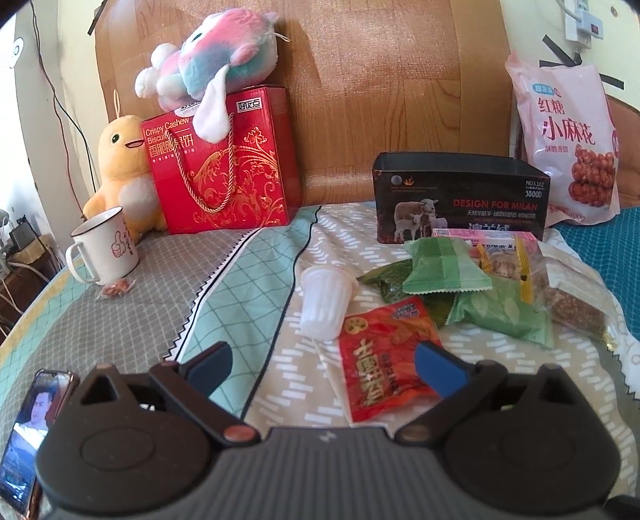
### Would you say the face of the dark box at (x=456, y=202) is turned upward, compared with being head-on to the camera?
No.

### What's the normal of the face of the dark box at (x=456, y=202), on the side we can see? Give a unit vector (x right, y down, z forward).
x=-0.23, y=0.47, z=-0.85

